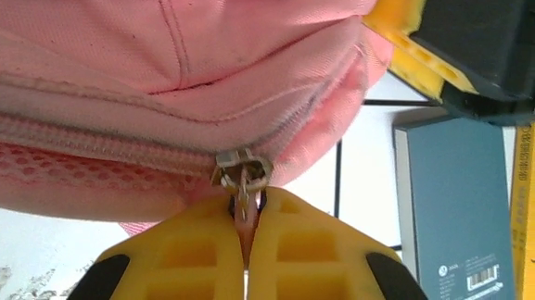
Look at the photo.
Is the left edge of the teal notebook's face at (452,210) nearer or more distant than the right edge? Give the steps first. Normal (right, down, forward): [0.42, 0.17, -0.89]
Result: Nearer
